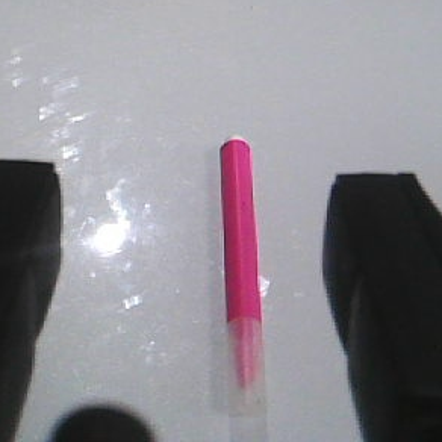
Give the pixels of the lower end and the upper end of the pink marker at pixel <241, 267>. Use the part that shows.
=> <250, 412> and <234, 136>
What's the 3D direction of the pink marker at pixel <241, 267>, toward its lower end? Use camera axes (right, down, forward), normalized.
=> (0.03, 0.89, -0.45)
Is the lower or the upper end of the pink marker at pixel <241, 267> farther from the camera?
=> The upper end.
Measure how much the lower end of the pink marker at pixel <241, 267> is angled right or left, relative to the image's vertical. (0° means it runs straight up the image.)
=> 3 degrees right.
